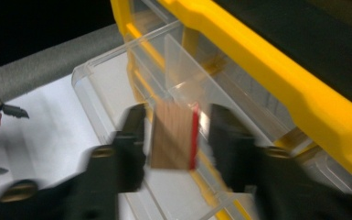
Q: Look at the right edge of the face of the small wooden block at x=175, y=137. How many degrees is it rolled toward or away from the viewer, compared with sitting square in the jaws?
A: 5 degrees toward the viewer
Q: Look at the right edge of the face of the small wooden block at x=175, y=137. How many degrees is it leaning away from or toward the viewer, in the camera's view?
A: 1 degree away from the viewer
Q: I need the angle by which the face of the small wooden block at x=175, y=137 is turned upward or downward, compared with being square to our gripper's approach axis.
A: 18 degrees upward
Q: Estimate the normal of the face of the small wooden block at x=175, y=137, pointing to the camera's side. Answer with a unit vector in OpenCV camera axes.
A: [0.01, 0.01, -1.00]
